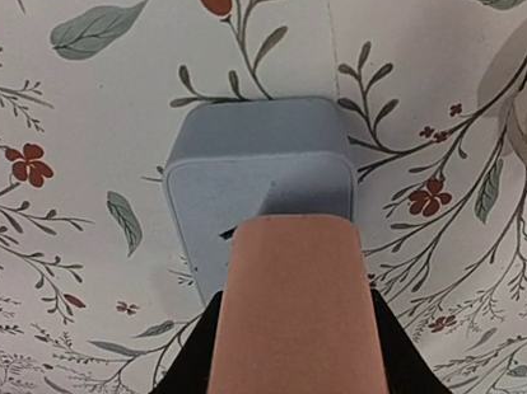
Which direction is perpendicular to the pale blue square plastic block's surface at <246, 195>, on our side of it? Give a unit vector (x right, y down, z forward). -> (-0.05, 0.62, -0.78)
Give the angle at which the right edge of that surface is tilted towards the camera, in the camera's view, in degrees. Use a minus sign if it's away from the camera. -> 6
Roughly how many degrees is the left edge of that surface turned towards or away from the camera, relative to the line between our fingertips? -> 0°
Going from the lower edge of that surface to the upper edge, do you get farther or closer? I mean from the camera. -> closer
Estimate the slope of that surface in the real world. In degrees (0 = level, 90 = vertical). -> 4°
